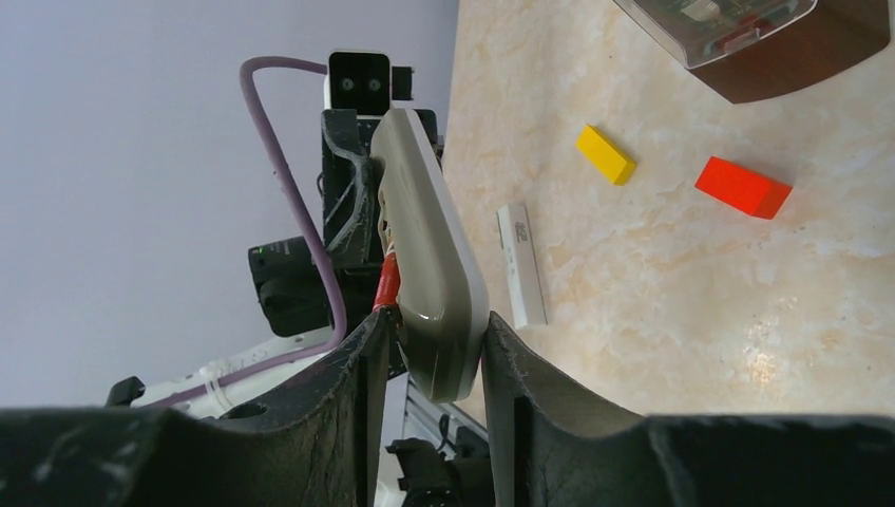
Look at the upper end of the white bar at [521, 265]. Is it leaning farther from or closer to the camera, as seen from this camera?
farther
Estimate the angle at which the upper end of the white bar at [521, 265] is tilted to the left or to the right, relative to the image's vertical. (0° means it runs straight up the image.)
10 deg left
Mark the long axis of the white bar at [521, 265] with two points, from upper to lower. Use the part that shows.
[510, 204] and [532, 326]
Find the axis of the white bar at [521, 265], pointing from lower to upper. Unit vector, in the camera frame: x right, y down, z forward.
[-0.11, -0.93, 0.36]
